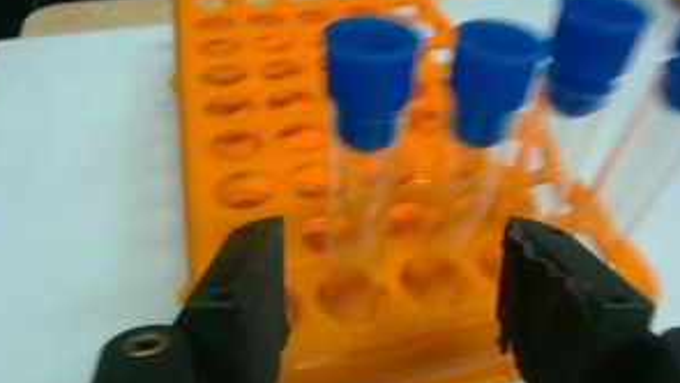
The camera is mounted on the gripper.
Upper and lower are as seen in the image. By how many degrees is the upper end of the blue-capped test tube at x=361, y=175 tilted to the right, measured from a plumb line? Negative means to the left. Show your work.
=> Ends: upper x=376, y=17; lower x=348, y=321
Axis, lower to upper (right, down, forward): x=0.04, y=-0.73, z=-0.69
Up: x=0.02, y=-0.73, z=-0.68
Result: 1
